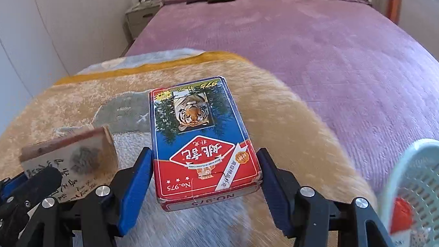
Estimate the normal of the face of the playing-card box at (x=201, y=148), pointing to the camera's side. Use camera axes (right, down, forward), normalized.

(-0.03, -0.55, -0.83)

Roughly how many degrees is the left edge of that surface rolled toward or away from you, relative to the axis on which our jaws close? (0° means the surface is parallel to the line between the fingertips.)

away by 5°

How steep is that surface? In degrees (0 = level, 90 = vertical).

6°

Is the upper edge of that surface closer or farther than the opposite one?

farther

